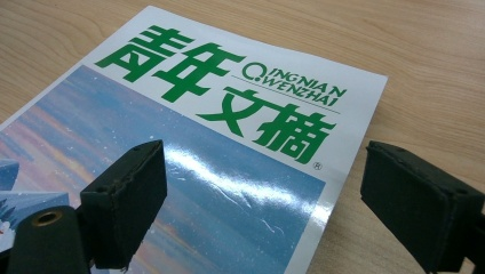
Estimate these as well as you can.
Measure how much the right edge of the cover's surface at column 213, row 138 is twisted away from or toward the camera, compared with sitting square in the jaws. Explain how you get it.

Normal (right, down, forward): x=-0.09, y=-0.50, z=-0.86
Line between the fingertips: x=1.00, y=0.01, z=0.01
Result: 6° toward

